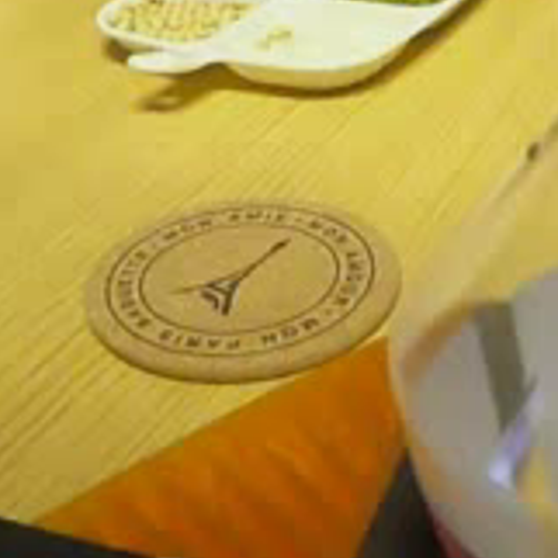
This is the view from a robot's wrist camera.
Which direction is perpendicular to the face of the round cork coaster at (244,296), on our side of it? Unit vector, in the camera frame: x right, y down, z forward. (-0.24, -0.77, -0.59)
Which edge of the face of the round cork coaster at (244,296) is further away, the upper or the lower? the upper edge
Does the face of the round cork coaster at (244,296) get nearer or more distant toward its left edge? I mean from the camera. more distant
